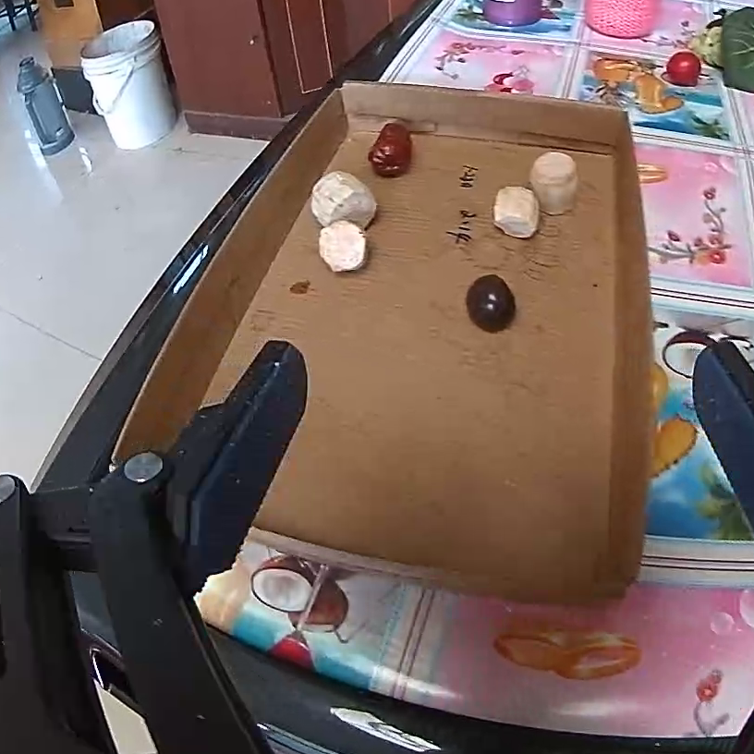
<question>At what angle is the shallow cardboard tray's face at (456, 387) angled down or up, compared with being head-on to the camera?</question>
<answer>30° up</answer>
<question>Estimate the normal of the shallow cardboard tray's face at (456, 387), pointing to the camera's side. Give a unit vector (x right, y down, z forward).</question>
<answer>x=-0.14, y=-0.52, z=-0.84</answer>
